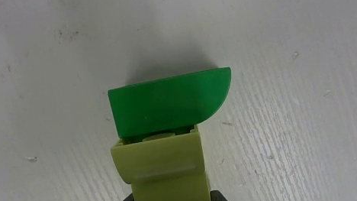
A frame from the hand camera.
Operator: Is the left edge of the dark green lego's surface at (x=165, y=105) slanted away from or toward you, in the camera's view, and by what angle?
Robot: 3 deg away
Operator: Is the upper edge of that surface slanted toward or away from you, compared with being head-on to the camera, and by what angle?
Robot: 6 deg toward
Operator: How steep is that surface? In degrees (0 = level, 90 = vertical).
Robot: 2 deg
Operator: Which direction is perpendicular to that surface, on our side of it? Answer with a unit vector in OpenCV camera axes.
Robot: (-0.01, 0.10, -1.00)
